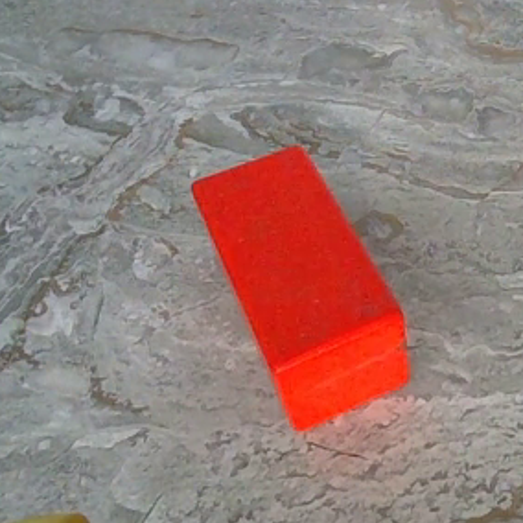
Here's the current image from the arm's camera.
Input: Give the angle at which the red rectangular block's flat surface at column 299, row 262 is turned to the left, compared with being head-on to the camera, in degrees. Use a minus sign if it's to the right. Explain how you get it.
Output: Normal (right, down, forward): (-0.25, -0.58, -0.78)
Result: 15
